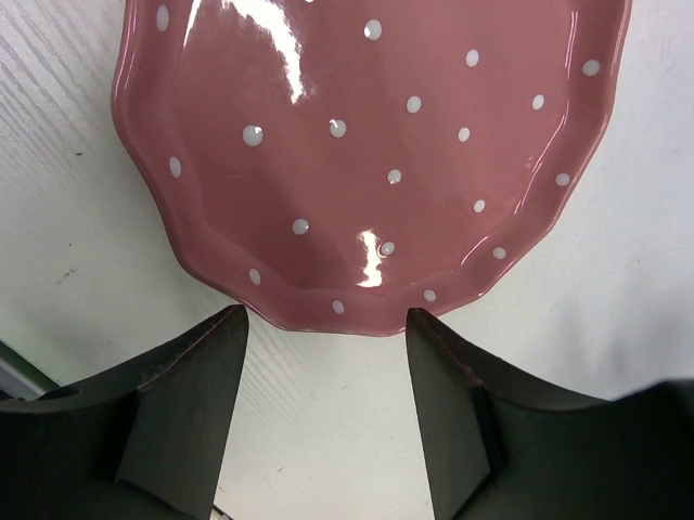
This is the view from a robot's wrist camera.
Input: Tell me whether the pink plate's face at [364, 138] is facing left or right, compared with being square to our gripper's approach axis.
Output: right
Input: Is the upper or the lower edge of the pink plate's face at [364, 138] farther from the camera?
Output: lower
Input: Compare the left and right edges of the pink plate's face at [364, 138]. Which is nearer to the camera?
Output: left
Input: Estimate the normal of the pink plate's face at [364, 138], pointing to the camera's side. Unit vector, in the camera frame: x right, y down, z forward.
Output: [0.37, 0.45, -0.81]
